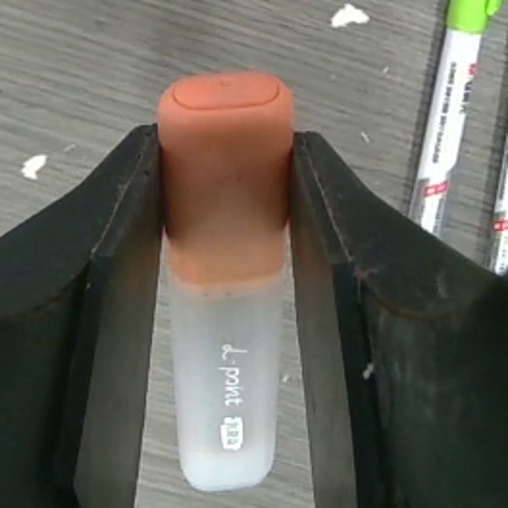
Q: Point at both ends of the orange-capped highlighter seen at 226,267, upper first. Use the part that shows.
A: 219,72 and 234,489
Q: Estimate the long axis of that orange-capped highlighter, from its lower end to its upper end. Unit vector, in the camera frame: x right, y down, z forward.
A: [0.00, -0.69, -0.72]
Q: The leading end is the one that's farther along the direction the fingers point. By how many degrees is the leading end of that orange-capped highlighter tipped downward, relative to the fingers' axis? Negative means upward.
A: -71
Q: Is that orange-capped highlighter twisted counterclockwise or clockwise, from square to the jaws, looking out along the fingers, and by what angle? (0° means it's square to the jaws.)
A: 1 deg CCW
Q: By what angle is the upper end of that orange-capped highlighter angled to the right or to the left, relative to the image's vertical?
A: 2 deg left
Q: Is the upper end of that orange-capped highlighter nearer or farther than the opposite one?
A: nearer
